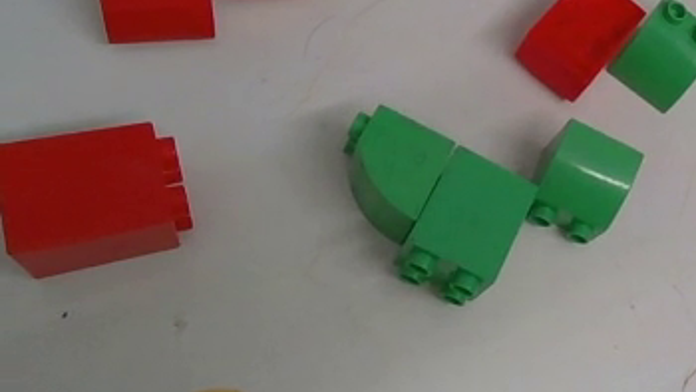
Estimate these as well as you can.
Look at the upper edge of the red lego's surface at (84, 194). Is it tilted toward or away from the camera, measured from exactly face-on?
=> Away
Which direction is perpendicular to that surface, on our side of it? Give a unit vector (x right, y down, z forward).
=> x=0.11, y=-0.25, z=-0.96
